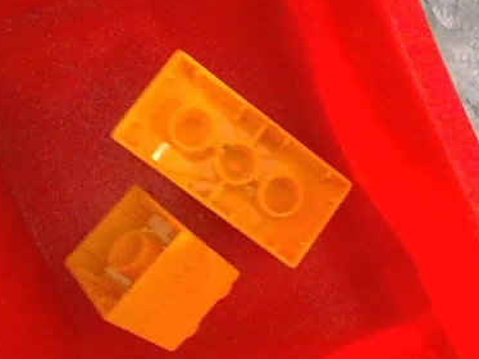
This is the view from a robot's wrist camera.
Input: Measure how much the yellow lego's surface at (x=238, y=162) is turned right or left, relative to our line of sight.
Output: Right by 1°
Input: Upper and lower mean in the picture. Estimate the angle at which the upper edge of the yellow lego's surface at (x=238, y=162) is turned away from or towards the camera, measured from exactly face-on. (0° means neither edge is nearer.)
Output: Away by 2°
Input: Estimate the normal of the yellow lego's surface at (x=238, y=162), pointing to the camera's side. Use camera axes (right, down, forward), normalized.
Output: x=0.01, y=-0.01, z=-1.00
